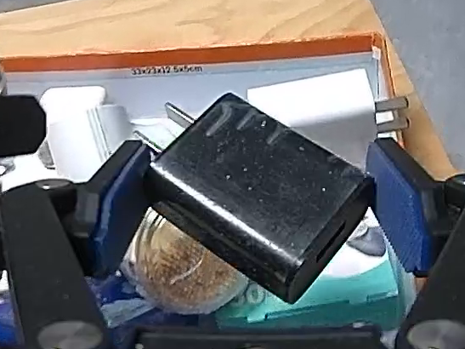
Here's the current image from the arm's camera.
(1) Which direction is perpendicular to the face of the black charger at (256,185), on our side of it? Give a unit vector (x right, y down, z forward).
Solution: (-0.01, -0.53, -0.85)
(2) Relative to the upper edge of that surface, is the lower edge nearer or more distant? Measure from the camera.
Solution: Nearer.
